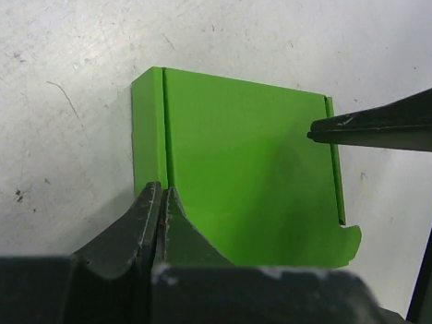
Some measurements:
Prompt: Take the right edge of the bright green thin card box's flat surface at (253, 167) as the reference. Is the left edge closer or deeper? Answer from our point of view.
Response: Closer.

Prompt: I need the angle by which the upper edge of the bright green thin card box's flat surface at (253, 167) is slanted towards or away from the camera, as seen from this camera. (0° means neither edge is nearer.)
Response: 11° away.

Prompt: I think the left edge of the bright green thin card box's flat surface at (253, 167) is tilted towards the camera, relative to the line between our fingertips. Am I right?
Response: Yes.

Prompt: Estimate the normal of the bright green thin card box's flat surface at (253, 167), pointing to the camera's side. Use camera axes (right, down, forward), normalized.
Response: (0.63, -0.15, -0.77)

